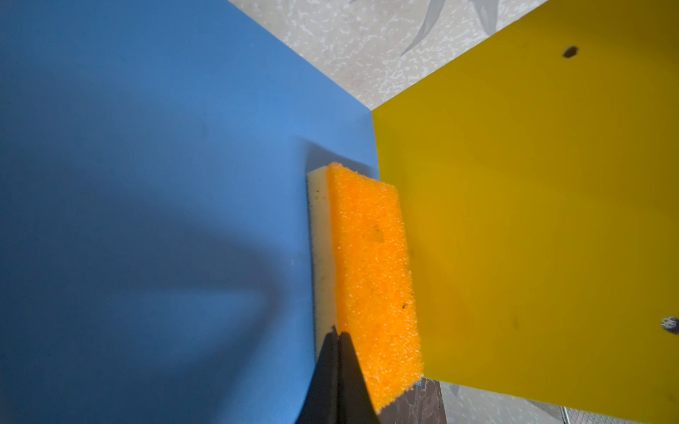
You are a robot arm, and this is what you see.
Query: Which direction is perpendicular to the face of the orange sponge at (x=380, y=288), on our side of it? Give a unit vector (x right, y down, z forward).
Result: x=0.73, y=-0.22, z=-0.65
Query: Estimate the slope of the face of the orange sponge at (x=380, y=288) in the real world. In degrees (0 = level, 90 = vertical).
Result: 0 degrees.
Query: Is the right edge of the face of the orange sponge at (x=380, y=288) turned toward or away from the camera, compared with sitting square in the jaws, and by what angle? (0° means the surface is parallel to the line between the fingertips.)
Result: 46 degrees away from the camera.
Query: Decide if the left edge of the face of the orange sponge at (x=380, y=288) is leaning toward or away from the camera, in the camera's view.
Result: Toward the camera.
